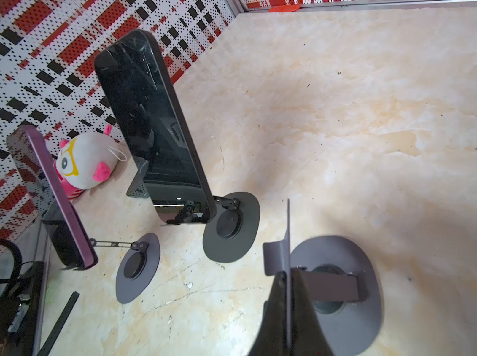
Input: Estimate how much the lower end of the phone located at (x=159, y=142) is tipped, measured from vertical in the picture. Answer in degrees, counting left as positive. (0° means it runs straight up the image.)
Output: -23
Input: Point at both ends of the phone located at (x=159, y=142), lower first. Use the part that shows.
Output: (x=195, y=227) and (x=112, y=29)
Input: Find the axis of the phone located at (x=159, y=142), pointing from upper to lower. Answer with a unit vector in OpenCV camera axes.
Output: x=0.32, y=0.92, z=0.20
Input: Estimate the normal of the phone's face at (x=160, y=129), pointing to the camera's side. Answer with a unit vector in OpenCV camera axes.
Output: x=-0.52, y=0.36, z=-0.78
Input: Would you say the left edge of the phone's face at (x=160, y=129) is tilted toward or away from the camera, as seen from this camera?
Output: Away
